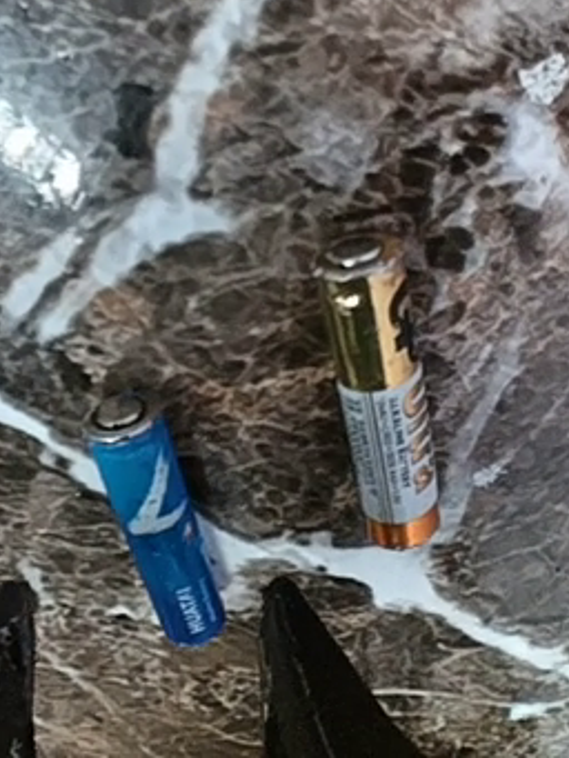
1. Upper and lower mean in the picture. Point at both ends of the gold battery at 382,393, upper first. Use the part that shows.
351,236 and 408,550
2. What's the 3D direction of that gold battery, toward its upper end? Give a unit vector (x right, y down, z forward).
x=-0.22, y=-0.81, z=-0.54
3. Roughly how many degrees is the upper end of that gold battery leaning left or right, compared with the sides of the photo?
10° left
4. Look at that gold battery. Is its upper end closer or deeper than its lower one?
closer
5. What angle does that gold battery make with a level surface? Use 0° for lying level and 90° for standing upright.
0°
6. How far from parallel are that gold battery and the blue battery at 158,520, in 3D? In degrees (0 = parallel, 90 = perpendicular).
3°
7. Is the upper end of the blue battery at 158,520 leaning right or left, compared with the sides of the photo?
left
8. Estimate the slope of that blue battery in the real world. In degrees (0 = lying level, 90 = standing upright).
2°
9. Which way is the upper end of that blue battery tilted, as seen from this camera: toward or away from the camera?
toward the camera
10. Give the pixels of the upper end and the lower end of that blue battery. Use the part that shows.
112,395 and 207,644
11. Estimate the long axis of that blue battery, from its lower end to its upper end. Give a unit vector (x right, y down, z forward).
x=-0.18, y=-0.80, z=-0.57
